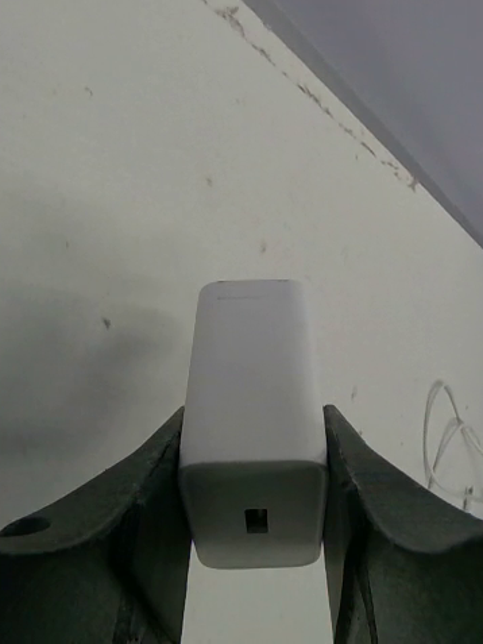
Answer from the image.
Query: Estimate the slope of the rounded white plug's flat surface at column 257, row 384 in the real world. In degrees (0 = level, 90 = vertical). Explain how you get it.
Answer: Normal (right, down, forward): [-0.06, -0.69, -0.72]
Up: [0.78, -0.05, -0.63]
Result: 64 degrees
